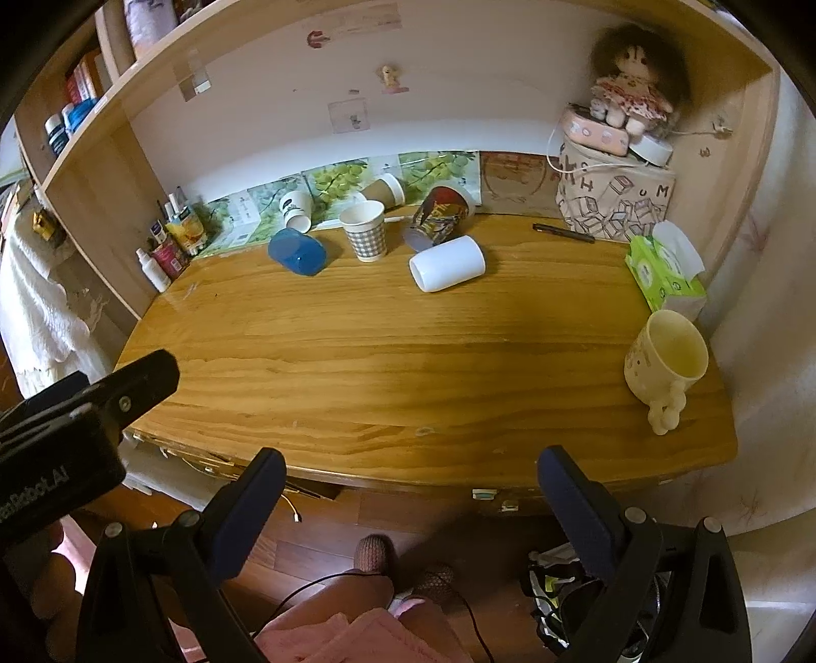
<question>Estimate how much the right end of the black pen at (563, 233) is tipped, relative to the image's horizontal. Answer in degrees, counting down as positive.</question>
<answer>14</answer>
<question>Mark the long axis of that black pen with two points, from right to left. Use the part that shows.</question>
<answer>(595, 241) and (532, 226)</answer>
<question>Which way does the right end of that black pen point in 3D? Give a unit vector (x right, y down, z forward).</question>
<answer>(0.92, 0.21, -0.34)</answer>
